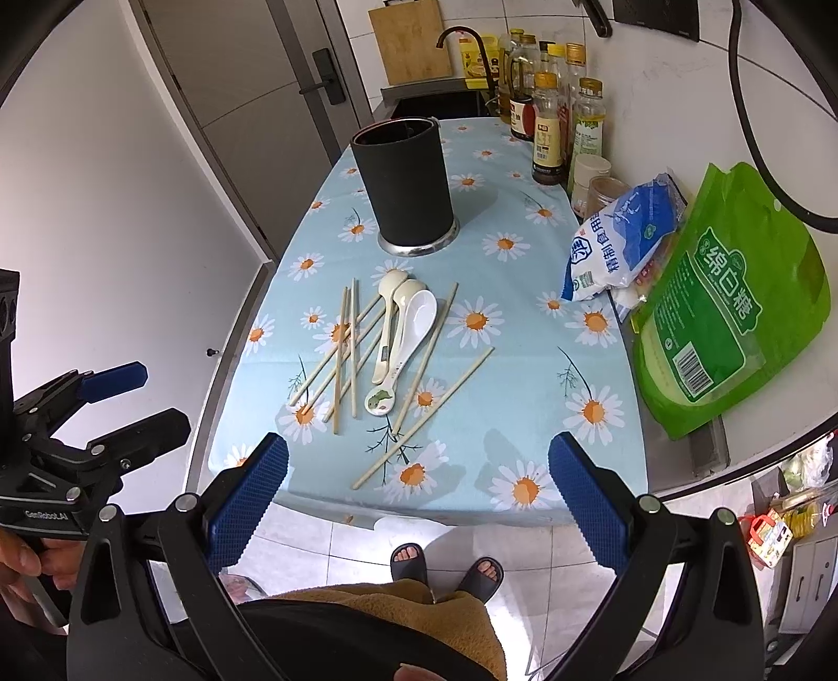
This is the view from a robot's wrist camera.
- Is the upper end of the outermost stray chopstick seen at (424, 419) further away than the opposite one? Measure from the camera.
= Yes.
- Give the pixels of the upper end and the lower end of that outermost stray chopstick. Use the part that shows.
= (493, 346) and (352, 489)
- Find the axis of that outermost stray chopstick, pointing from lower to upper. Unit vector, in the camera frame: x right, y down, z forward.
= x=0.69, y=-0.65, z=0.32
